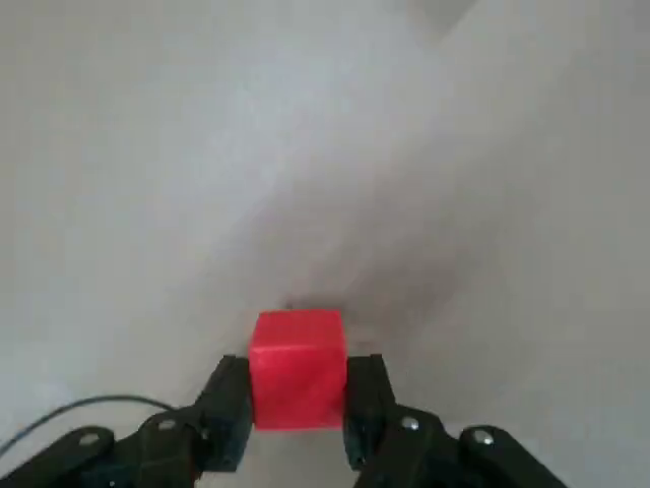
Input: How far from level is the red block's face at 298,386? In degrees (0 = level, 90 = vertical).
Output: 2°
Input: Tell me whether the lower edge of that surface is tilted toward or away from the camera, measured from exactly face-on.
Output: away
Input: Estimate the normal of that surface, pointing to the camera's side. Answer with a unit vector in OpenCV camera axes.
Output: (0.02, 0.17, -0.99)
